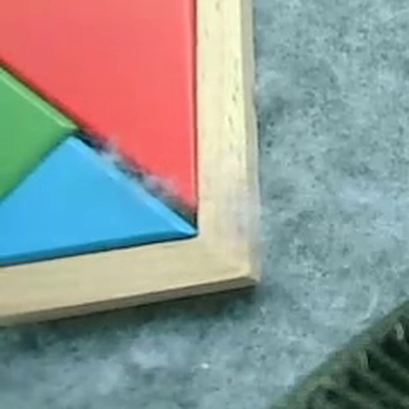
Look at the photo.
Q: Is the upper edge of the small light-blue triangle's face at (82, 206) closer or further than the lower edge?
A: Further
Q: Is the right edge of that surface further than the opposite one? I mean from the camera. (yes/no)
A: No
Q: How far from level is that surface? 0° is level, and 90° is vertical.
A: 1 degree
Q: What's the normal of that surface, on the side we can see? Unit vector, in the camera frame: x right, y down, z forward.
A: (-0.33, -0.28, -0.90)
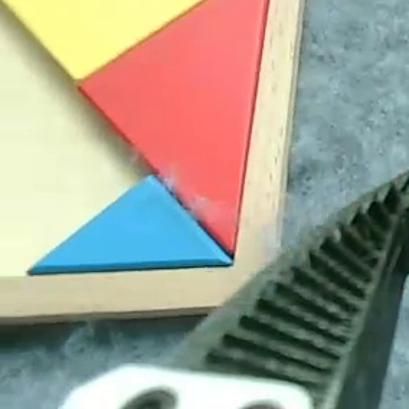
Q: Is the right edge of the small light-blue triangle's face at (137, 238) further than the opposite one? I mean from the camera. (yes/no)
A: No
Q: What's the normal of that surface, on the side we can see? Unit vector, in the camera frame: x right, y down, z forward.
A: (-0.26, -0.34, -0.91)
